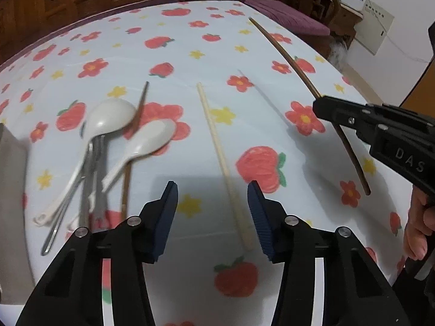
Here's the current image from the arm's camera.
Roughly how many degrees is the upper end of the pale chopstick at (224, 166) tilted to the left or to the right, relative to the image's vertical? left by 18 degrees
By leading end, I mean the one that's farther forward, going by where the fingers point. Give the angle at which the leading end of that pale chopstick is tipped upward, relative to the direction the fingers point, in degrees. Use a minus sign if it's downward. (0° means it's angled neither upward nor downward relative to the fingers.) 42
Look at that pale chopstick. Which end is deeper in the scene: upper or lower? upper
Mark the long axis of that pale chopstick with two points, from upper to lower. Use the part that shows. (197, 83) and (250, 250)
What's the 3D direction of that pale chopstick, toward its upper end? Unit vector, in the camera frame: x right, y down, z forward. [-0.26, -0.88, 0.41]
